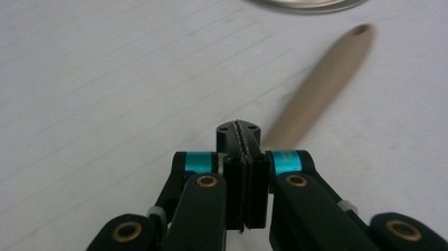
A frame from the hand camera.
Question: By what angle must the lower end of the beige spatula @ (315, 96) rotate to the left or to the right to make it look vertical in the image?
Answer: turn it right by 37°

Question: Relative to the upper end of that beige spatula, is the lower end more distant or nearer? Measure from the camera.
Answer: nearer

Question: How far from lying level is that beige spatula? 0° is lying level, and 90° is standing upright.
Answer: 1°

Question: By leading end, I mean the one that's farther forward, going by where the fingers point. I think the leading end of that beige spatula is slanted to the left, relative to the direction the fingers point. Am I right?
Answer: no

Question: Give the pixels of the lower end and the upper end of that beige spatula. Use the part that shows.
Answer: (270, 155) and (369, 24)

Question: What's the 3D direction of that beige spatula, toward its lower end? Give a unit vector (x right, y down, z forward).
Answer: (-0.62, 0.69, -0.38)

